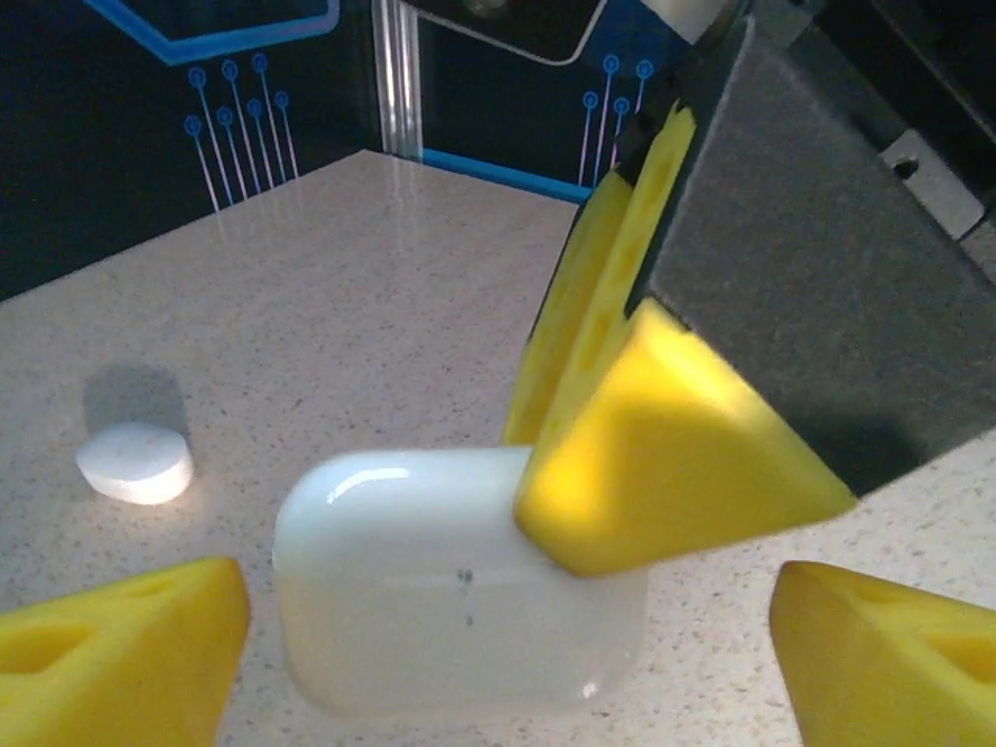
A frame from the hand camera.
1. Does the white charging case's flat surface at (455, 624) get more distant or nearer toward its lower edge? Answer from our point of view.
more distant
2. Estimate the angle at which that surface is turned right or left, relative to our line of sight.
right by 1°
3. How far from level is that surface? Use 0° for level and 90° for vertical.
61°
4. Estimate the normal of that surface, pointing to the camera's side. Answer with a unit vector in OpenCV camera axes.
[0.07, 0.18, -0.98]
